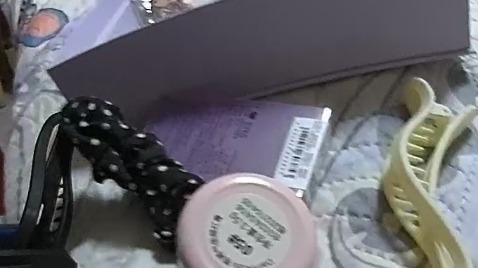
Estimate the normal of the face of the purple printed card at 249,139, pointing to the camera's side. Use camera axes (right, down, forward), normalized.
[-0.25, -0.65, -0.72]
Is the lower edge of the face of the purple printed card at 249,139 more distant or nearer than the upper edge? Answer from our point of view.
Nearer
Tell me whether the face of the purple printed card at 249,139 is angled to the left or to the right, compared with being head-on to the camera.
Left
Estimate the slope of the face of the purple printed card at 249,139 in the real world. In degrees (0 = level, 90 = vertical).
5 degrees
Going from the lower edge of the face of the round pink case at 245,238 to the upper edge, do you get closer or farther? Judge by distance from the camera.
Farther
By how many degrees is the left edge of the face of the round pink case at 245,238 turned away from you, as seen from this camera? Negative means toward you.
-6
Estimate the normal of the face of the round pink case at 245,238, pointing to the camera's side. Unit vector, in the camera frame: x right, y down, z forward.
[0.08, -0.55, -0.83]
